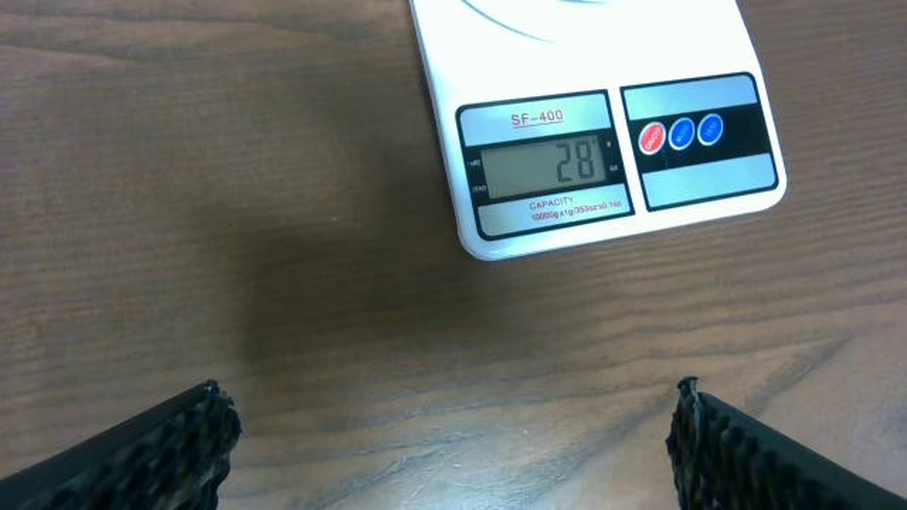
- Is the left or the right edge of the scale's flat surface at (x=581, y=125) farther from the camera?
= right
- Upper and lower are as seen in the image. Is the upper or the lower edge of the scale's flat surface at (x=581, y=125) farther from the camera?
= upper
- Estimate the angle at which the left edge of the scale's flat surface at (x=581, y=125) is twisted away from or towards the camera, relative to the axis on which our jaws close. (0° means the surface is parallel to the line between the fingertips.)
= towards by 8°
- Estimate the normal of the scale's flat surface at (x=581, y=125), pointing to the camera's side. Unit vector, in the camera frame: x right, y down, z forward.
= [0.14, -0.12, -0.98]
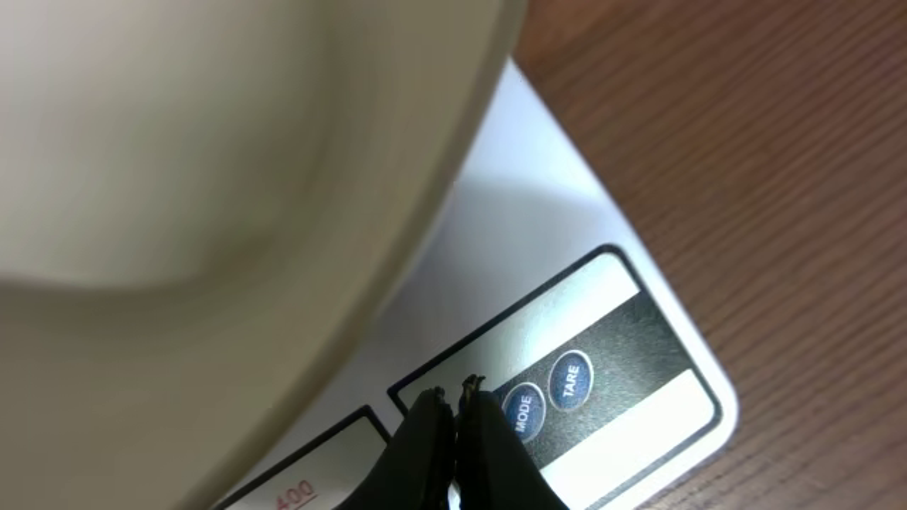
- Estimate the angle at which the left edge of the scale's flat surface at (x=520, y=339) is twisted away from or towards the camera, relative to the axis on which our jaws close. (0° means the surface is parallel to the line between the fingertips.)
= towards by 2°
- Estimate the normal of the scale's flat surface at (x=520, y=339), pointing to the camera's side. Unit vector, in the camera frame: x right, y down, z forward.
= [0.02, 0.00, -1.00]
